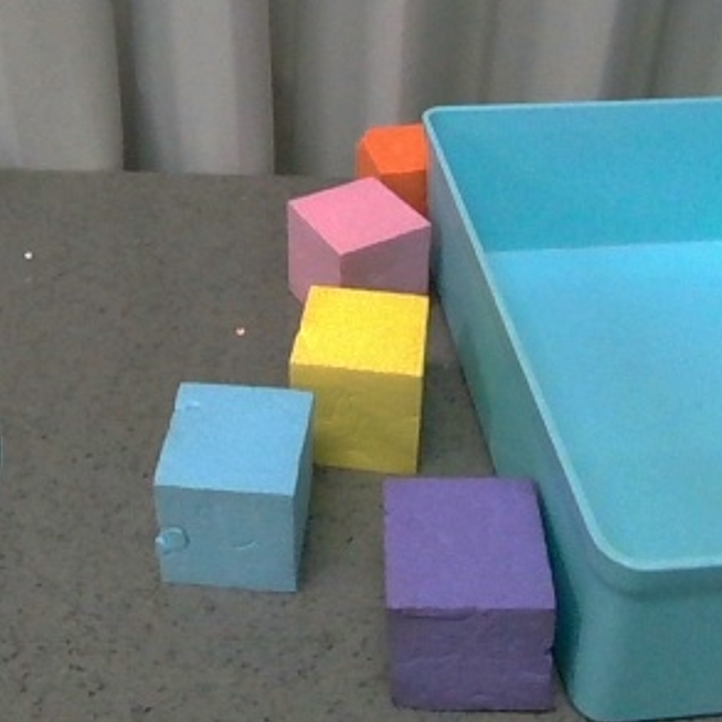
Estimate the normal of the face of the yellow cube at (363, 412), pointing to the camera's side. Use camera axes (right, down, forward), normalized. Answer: (-0.14, 0.65, -0.75)
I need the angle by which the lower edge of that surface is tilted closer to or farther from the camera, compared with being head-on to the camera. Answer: farther by 44°
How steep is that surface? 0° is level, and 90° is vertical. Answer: 89°
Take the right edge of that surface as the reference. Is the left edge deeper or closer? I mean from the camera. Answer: deeper
